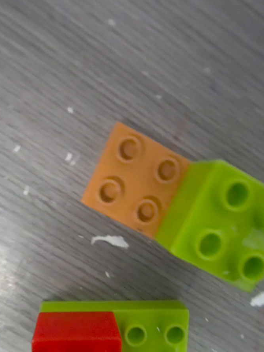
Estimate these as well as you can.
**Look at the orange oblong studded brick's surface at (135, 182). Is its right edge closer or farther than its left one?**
farther

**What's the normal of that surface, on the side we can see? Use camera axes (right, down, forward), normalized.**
(0.23, -0.02, -0.97)

